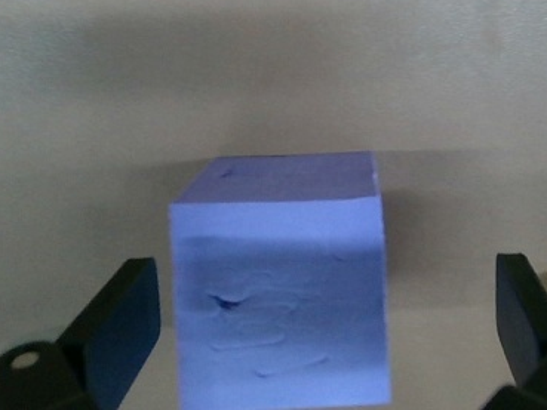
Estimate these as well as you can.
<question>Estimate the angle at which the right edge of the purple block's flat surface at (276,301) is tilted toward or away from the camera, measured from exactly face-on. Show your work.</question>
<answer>Normal (right, down, forward): x=-0.12, y=0.27, z=-0.95
Result: Toward by 7°.</answer>
